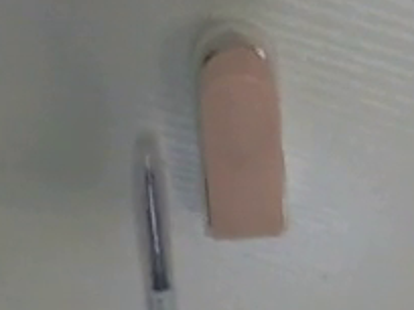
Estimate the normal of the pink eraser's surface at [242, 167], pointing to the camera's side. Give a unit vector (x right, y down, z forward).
[0.02, 0.54, -0.84]

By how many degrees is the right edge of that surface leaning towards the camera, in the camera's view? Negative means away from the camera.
-4

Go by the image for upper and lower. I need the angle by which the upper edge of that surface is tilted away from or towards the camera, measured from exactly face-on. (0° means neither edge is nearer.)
33° towards

